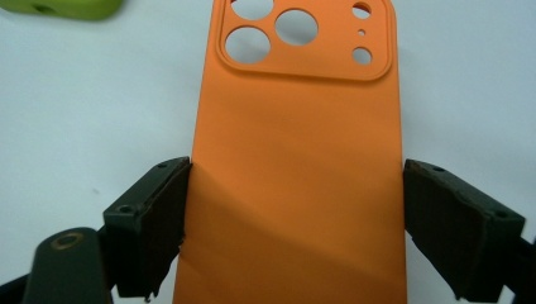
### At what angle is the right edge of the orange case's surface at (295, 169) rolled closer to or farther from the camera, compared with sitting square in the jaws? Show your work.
Normal (right, down, forward): (0.00, -0.17, -0.99)
Line between the fingertips: (1.00, 0.01, 0.01)
Result: 0°

